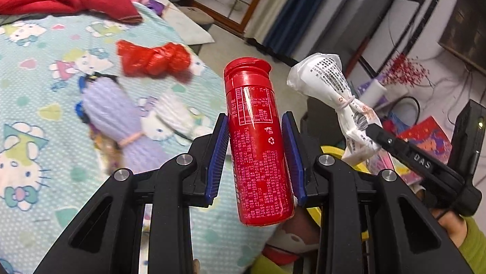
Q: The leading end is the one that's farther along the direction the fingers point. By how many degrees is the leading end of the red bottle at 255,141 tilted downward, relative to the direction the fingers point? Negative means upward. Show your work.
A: Ends: upper 243,57; lower 268,224
Axis, lower to upper (right, down, forward): (-0.13, -0.97, 0.19)
Fingers: (0.03, -0.55, 0.84)
Result: -46
